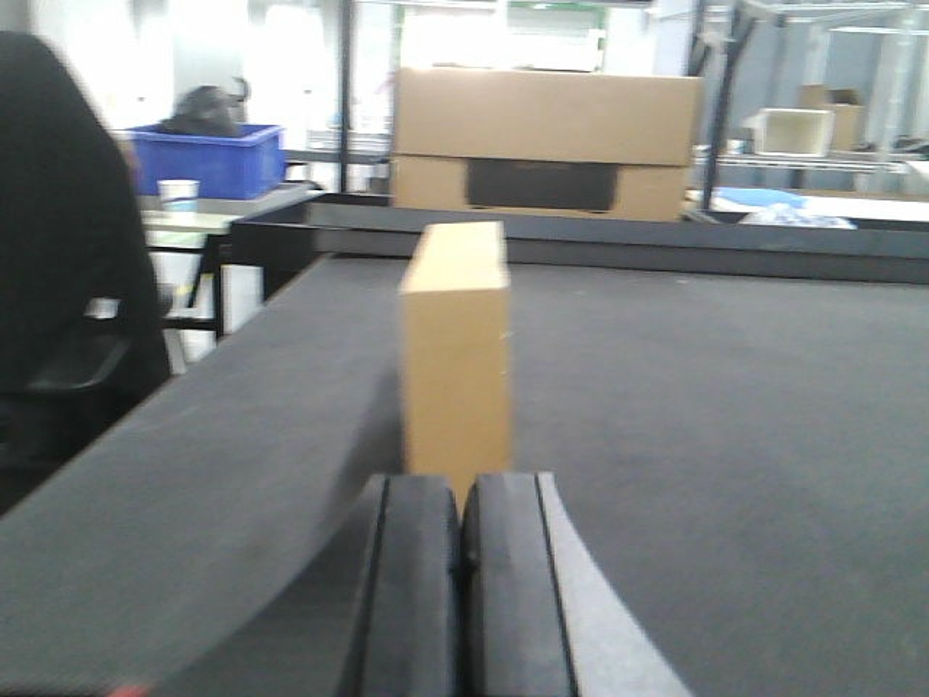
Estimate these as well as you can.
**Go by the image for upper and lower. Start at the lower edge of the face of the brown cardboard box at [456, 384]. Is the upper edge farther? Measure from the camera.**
no

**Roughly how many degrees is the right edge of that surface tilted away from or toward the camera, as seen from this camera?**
away from the camera by 5°

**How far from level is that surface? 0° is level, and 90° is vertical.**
87°

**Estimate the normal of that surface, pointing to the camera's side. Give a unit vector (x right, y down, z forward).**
[0.09, 0.38, -0.92]

